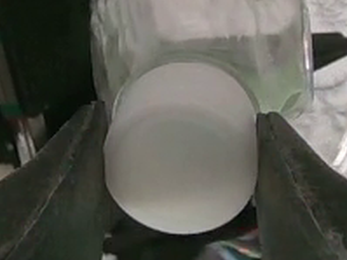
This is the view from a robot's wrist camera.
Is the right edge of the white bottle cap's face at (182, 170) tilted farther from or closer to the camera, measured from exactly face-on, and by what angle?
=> 4° closer
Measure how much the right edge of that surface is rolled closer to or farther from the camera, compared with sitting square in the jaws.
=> 3° closer
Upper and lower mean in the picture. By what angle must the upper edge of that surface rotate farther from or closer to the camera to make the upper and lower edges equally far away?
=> turn it 33° farther from the camera
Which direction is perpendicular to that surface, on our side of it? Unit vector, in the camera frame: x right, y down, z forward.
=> [-0.08, 0.49, -0.87]
